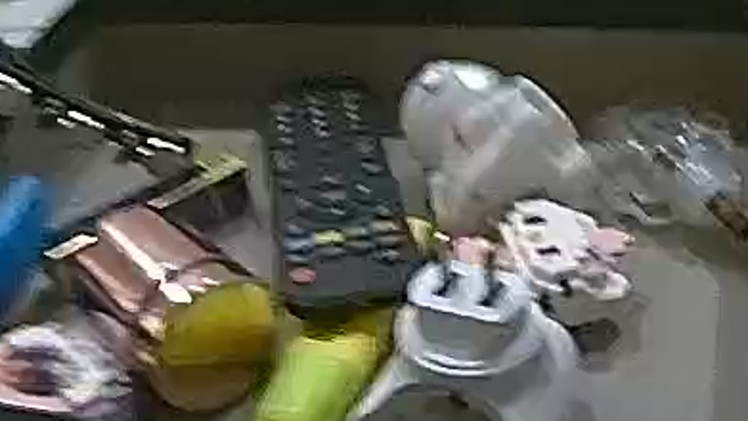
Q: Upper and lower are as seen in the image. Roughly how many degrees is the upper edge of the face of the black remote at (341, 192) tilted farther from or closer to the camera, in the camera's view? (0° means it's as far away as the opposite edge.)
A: 58° farther
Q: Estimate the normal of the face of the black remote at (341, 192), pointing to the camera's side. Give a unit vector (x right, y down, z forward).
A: (-0.12, -0.83, -0.54)
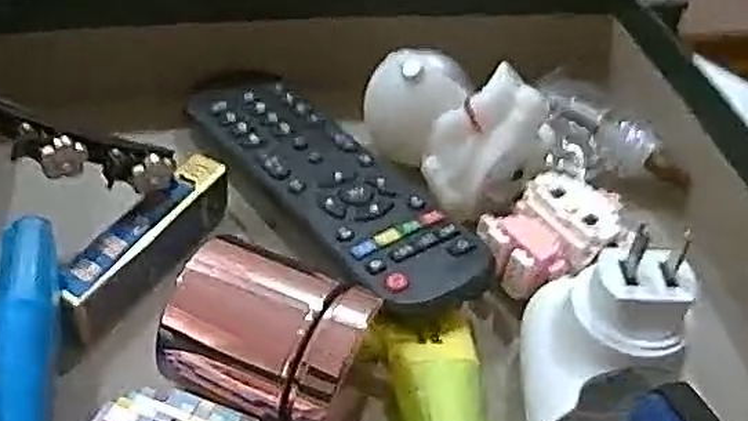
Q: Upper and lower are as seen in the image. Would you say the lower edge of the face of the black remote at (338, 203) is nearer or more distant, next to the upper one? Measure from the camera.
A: nearer
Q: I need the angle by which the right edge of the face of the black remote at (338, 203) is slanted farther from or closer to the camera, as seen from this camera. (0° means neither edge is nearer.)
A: 2° farther
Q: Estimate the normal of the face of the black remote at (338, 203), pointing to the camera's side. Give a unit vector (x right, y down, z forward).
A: (0.04, -0.77, -0.64)
